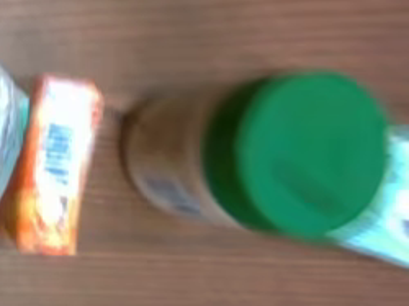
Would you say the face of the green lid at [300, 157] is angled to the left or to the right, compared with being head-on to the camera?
Right.
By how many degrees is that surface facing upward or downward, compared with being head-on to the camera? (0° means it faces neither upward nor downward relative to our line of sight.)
0°.
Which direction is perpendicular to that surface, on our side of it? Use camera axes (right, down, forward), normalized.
x=0.59, y=0.00, z=-0.81
